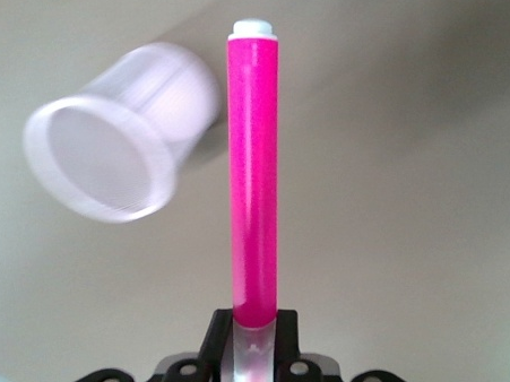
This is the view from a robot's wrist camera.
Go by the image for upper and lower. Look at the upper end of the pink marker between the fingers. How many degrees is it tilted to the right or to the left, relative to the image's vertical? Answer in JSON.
{"direction": "left", "degrees": 1}
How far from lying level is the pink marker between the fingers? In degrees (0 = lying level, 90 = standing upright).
22°
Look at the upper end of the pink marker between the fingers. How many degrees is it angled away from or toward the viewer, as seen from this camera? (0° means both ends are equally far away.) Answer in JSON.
{"direction": "toward", "degrees": 15}
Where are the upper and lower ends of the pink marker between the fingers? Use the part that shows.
(249, 19) and (255, 328)
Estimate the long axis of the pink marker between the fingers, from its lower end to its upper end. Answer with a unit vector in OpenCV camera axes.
[-0.02, -0.96, -0.27]
